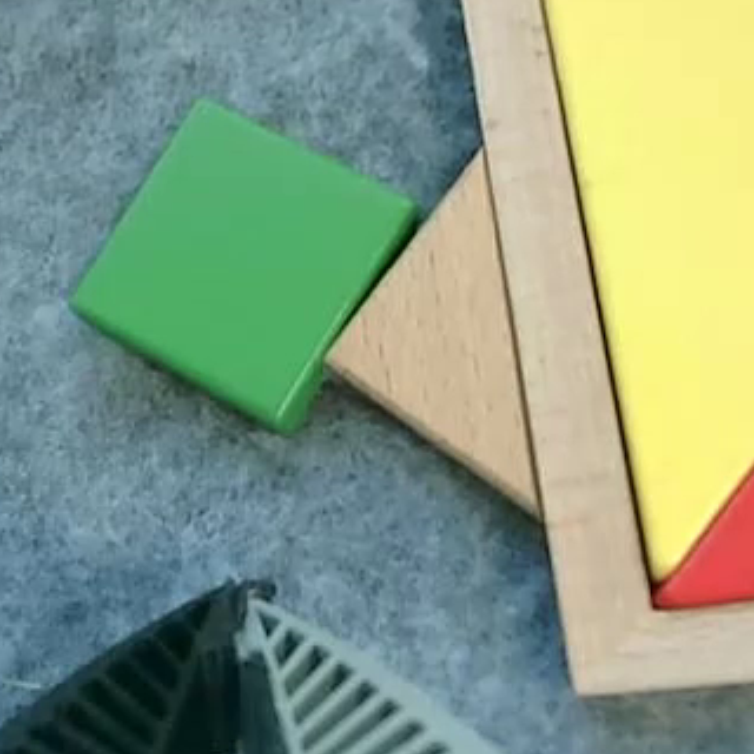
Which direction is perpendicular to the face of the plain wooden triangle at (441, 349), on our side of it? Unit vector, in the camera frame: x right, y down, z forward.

(-0.11, -0.23, -0.97)

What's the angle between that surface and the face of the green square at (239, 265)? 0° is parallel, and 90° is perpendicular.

1°

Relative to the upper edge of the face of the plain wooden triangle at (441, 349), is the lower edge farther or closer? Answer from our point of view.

Closer

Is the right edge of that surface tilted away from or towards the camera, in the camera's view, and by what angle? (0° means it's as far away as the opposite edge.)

Towards the camera by 3°

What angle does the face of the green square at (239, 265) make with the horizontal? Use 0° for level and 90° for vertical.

2°

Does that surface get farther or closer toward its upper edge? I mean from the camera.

Farther

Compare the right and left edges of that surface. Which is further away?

The left edge

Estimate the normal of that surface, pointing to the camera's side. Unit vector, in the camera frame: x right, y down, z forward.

(-0.13, -0.23, -0.96)

